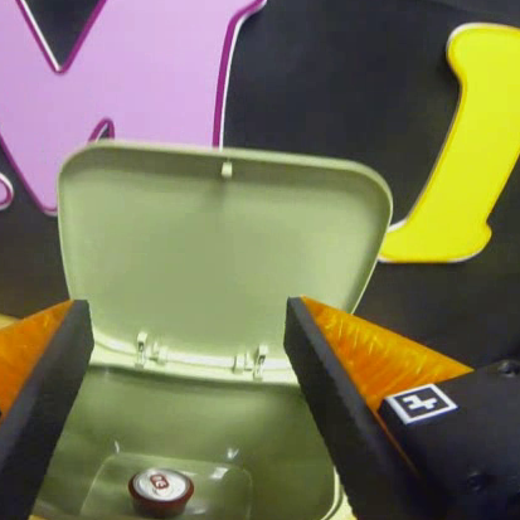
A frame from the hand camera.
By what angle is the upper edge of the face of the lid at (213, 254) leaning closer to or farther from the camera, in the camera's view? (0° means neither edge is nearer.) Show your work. Normal (right, down, forward): [0.02, 0.59, -0.81]
Result: 35° closer
